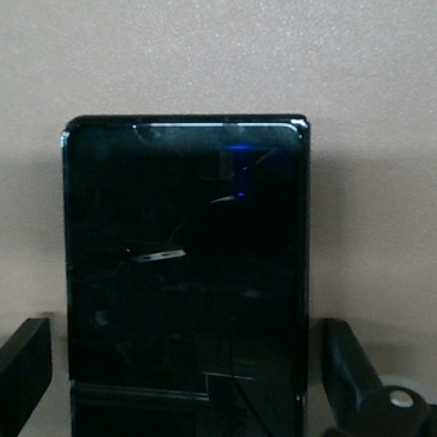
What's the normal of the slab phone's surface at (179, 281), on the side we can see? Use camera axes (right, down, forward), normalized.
x=-0.07, y=0.22, z=-0.97
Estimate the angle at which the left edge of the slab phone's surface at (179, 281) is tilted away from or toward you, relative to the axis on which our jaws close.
4 degrees away
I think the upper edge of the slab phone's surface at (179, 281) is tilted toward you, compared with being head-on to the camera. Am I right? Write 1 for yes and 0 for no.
1
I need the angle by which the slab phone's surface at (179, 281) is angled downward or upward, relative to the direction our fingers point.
0 degrees
